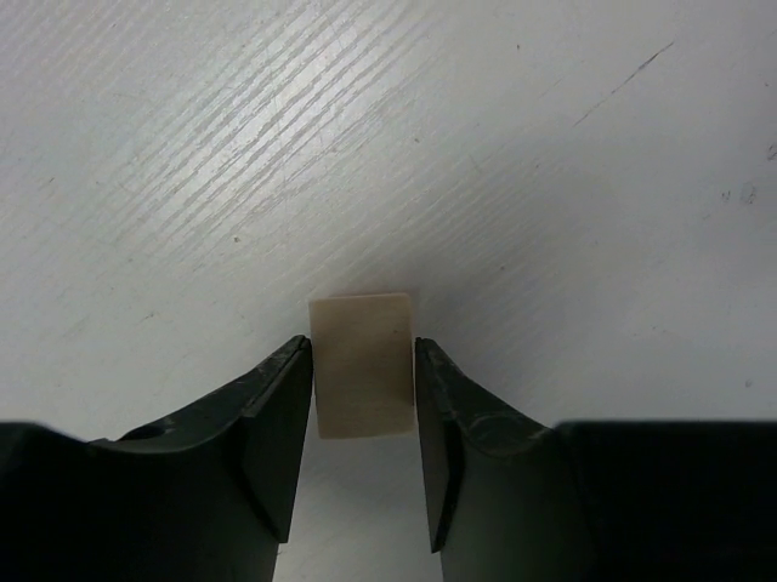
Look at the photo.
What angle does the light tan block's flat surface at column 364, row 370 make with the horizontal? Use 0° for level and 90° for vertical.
2 degrees
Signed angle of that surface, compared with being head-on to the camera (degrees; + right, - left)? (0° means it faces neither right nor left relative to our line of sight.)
1
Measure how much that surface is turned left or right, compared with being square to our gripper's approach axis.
4 degrees right
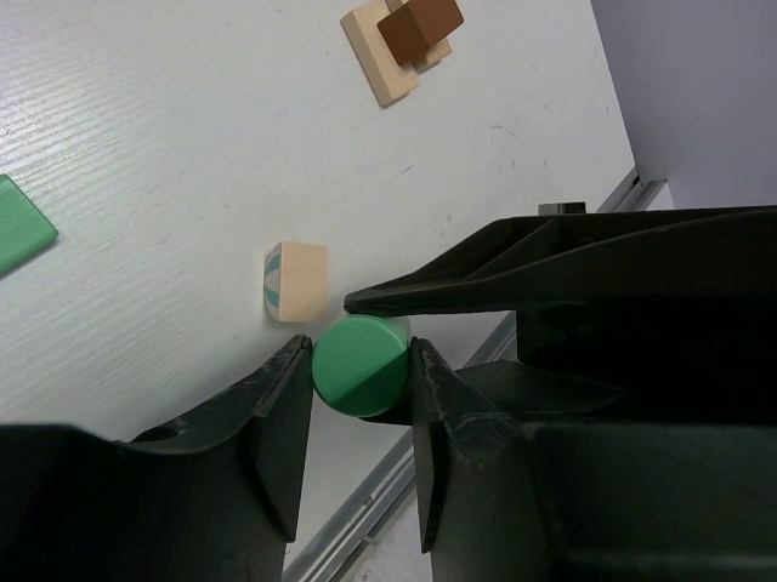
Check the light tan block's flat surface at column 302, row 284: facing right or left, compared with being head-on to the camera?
Right
